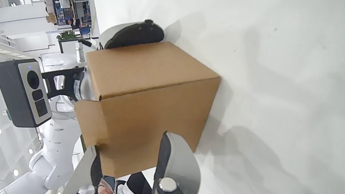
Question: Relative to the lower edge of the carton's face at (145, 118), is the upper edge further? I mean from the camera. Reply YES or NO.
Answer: NO

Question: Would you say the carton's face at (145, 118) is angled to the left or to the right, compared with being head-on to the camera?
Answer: To the right.

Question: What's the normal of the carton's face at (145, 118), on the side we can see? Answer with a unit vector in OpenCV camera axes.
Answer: (0.41, 0.47, -0.78)

